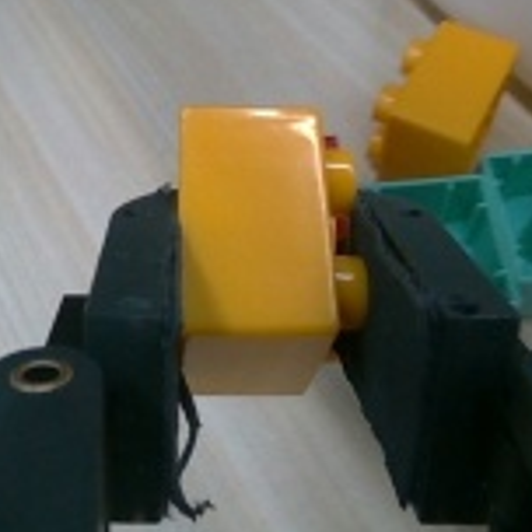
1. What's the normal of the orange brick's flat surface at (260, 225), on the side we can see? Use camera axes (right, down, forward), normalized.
(0.06, -0.35, -0.94)
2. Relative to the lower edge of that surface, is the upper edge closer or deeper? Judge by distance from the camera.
Deeper.
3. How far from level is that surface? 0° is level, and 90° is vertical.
8°.
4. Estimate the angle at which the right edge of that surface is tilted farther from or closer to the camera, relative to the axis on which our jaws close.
Closer by 2°.
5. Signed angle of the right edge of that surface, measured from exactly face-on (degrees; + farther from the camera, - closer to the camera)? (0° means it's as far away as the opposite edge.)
3
